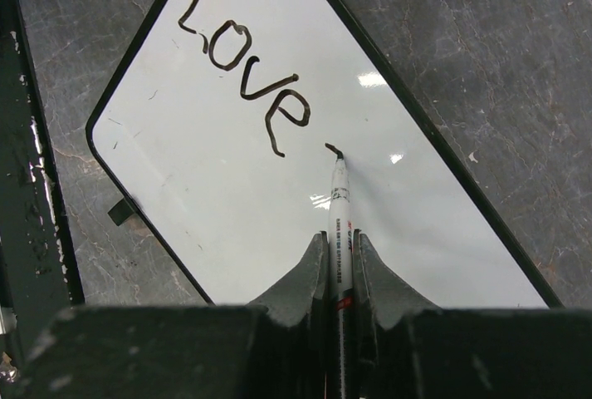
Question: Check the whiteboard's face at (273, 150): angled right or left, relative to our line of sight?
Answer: left

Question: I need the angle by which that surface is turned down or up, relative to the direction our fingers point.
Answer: 30° up

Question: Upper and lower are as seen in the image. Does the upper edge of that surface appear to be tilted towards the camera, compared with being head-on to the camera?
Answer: yep

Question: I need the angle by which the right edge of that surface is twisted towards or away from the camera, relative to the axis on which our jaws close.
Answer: 23° towards the camera

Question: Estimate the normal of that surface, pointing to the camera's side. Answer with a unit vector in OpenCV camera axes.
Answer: (-0.51, 0.33, -0.79)

